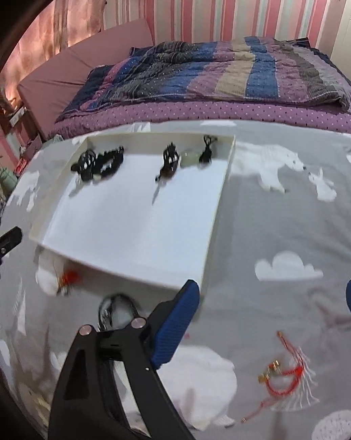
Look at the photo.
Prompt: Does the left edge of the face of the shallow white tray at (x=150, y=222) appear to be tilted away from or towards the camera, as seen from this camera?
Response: away from the camera

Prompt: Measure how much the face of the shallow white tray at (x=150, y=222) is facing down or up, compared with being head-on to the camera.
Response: 32° up

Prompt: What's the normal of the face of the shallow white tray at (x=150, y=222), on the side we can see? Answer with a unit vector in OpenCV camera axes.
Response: [-0.25, -0.50, -0.83]

